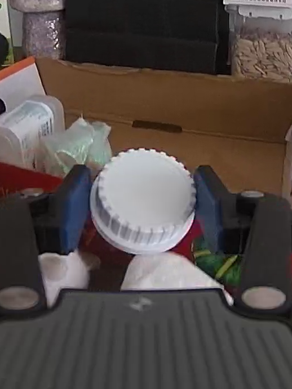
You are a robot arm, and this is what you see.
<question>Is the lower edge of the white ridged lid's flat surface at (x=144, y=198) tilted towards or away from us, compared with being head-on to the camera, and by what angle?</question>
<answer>35 degrees towards</answer>
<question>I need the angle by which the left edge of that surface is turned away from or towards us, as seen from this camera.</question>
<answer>3 degrees towards</answer>
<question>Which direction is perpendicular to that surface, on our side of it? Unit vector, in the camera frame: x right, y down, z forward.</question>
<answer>[0.05, -0.58, -0.82]</answer>
